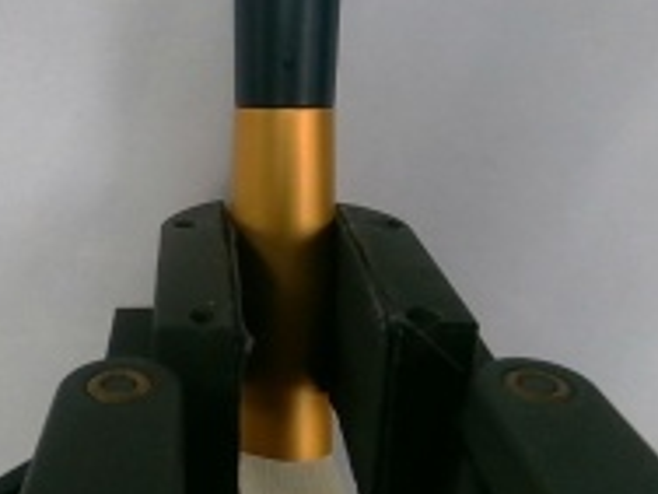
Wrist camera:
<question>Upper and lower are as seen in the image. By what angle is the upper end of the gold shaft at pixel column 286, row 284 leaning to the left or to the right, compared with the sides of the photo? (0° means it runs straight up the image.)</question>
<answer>Right by 1 degree.</answer>
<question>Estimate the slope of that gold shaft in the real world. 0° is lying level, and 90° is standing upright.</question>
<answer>1 degree.</answer>
